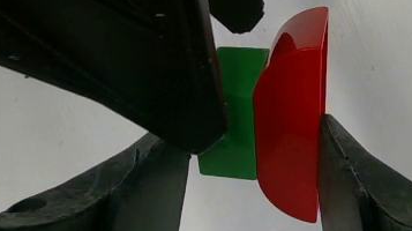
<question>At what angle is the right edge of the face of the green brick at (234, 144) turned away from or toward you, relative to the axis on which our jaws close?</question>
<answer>9° toward</answer>
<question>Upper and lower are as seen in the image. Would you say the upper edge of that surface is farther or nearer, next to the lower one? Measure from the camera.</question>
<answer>Nearer</answer>
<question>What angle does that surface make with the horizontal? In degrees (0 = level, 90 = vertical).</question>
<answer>31°</answer>
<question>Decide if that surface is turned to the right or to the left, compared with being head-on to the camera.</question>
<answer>Left</answer>
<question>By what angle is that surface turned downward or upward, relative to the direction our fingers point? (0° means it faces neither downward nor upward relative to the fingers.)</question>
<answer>21° up</answer>
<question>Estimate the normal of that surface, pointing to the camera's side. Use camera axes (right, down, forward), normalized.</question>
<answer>[-0.28, 0.56, -0.78]</answer>
